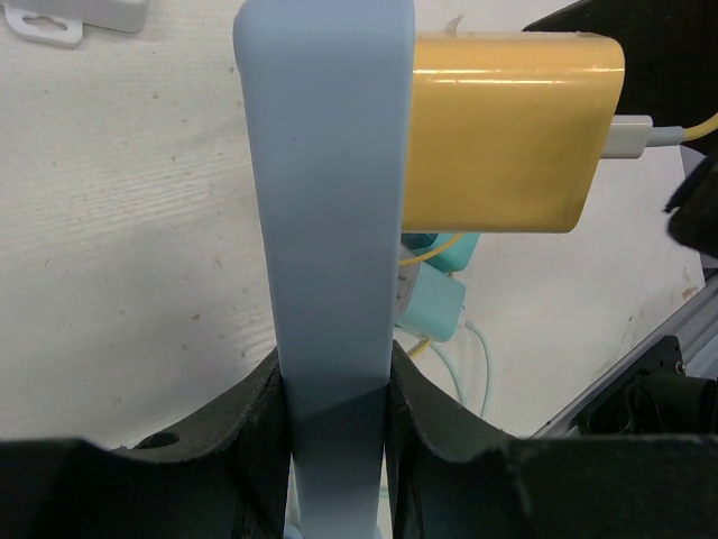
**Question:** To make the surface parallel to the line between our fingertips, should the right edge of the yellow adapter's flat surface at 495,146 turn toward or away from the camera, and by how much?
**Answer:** Turn it 1° away from the camera

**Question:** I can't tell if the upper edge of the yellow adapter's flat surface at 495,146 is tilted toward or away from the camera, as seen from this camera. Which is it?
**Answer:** Toward

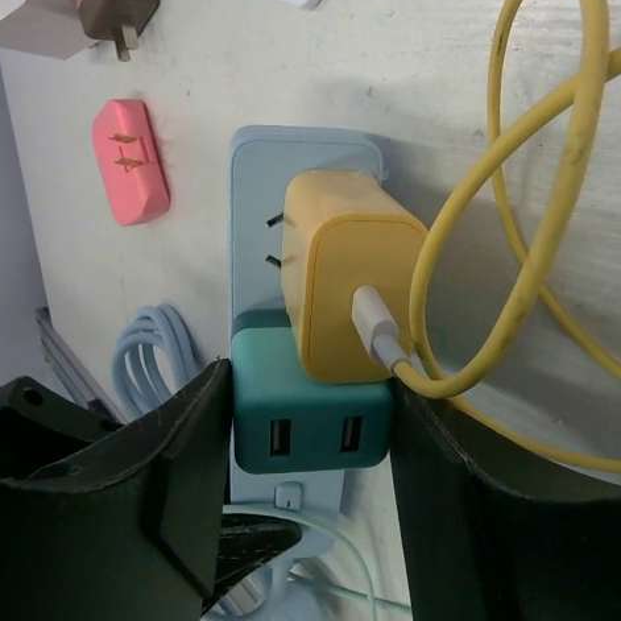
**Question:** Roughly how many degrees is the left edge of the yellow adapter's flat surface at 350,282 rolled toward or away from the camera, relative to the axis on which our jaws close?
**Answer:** 11° toward

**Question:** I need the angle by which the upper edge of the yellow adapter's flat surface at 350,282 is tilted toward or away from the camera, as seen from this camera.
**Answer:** 18° toward

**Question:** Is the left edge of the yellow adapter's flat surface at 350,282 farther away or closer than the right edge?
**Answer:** Closer

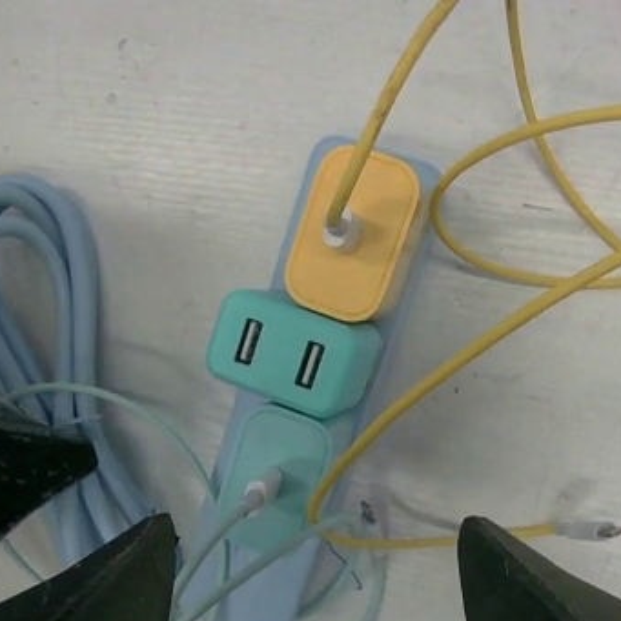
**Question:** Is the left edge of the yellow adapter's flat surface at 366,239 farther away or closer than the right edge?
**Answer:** Farther away

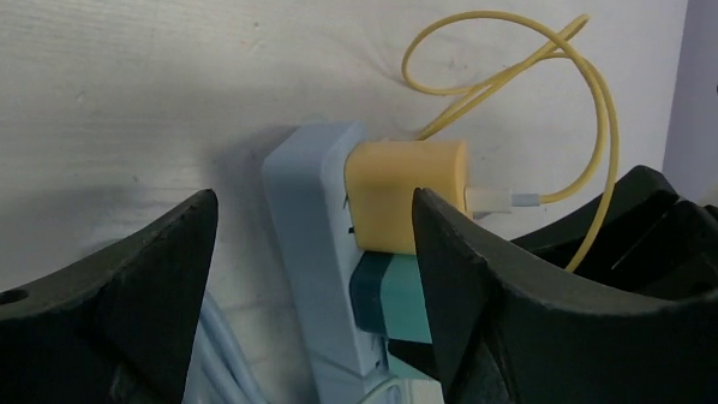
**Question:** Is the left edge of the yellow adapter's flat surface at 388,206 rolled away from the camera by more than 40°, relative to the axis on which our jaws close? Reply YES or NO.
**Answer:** NO

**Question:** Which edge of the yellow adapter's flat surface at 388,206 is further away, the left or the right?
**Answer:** Left

